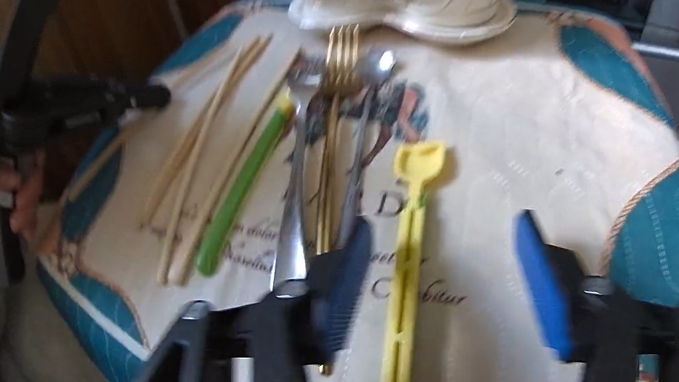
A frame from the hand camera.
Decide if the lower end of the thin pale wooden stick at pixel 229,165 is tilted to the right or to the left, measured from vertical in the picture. left
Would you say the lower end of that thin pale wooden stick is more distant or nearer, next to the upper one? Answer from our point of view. nearer
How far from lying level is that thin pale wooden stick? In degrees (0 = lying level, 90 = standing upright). 1 degree
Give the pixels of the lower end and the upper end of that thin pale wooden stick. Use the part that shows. 174,284 and 300,53
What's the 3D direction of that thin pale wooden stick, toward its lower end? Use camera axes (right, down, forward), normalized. x=-0.26, y=0.81, z=-0.53
